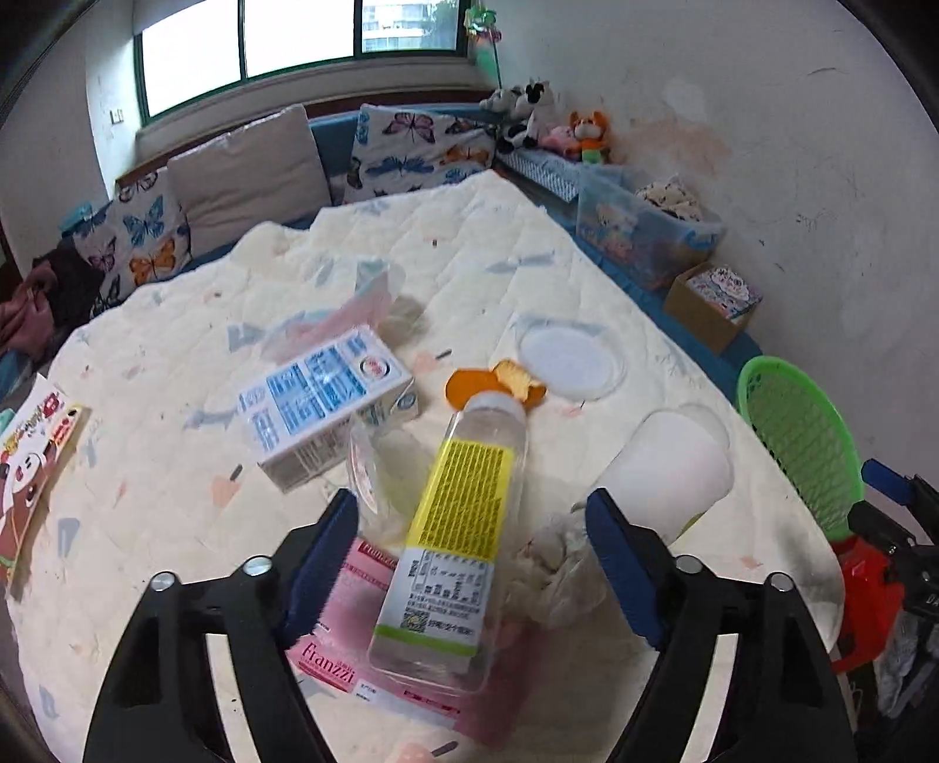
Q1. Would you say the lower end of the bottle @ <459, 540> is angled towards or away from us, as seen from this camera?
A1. Towards

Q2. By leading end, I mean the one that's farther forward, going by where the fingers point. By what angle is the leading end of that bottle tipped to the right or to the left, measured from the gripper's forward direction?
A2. Right by 12°

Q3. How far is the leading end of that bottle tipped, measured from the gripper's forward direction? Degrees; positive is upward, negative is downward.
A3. 24

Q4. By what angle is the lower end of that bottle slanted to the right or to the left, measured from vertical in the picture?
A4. Left by 14°

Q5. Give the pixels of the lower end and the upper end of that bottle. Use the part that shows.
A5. <422, 686> and <493, 391>

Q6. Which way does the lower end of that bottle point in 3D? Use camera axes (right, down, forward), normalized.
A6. (-0.19, 0.58, -0.79)

